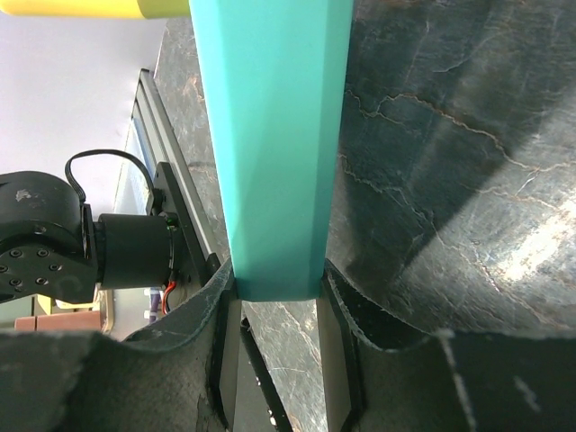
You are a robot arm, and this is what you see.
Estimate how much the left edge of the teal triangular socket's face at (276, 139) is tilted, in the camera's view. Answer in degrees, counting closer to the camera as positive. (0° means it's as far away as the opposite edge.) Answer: 1
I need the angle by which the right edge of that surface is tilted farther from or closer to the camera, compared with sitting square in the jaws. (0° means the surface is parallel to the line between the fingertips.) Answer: 2 degrees farther from the camera
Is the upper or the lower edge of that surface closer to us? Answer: the upper edge
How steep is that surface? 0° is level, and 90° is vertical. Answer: 66 degrees
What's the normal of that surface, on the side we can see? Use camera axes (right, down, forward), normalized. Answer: [0.04, 0.61, -0.79]
